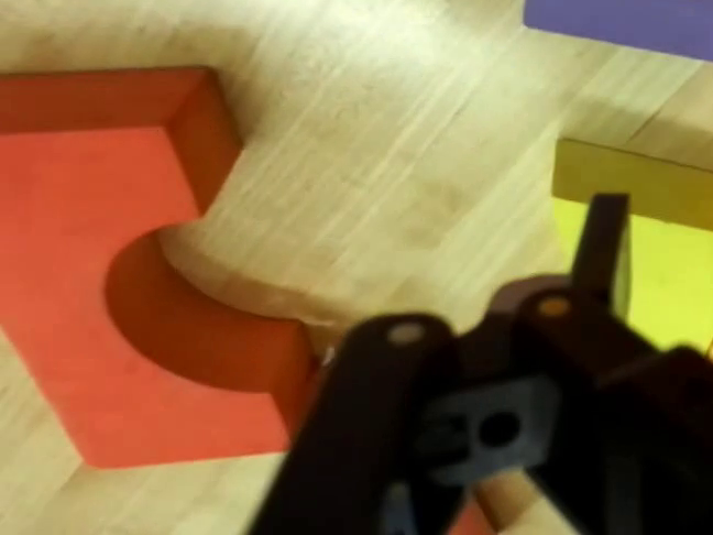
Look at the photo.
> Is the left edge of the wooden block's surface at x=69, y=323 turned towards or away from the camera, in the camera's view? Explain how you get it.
Normal (right, down, forward): [-0.20, 0.66, -0.73]
Result: away from the camera
